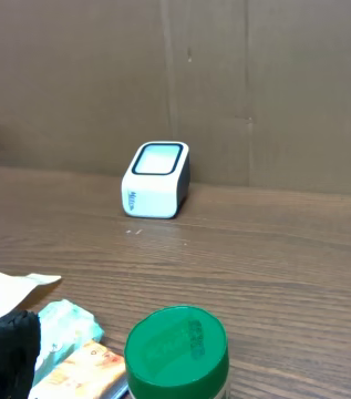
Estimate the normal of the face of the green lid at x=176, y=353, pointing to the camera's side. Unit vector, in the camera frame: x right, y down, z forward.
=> x=-0.08, y=-0.88, z=-0.46
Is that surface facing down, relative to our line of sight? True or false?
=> false
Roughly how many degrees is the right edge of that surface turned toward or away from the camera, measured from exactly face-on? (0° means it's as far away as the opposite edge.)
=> toward the camera by 7°
